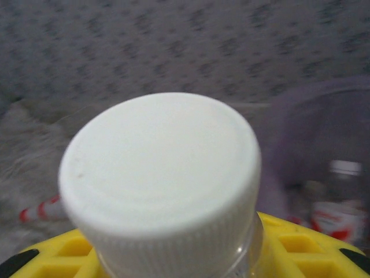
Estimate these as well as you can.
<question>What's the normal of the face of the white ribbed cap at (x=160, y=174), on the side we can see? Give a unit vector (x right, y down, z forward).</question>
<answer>[-0.06, -0.66, -0.75]</answer>
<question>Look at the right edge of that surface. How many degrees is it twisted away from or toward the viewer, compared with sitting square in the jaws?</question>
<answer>Toward the viewer by 2 degrees</answer>
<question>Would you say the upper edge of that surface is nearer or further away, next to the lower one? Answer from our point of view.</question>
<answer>Further away</answer>
